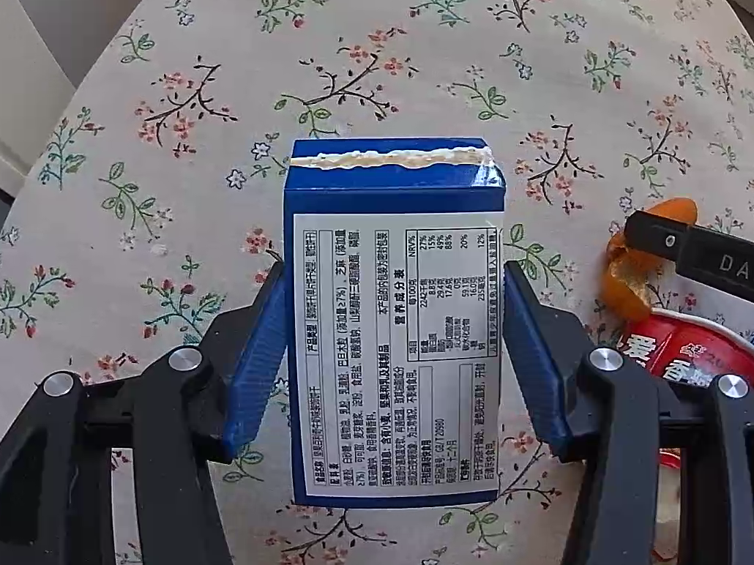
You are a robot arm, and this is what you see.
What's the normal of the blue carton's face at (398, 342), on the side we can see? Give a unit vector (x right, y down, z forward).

(0.00, 0.05, -1.00)

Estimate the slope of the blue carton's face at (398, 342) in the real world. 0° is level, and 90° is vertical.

13°

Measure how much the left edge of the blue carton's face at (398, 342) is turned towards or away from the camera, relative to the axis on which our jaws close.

2° towards the camera

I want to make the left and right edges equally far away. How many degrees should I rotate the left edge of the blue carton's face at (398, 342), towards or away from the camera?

turn it 3° away from the camera

